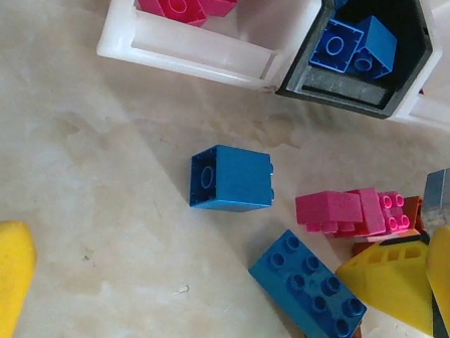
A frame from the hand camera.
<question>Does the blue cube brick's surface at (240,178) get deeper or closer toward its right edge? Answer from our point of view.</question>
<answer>deeper</answer>
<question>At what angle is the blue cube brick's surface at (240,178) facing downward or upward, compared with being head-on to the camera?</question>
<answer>up by 13 deg</answer>
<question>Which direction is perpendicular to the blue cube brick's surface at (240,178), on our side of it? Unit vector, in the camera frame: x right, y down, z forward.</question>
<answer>x=0.53, y=-0.20, z=-0.83</answer>
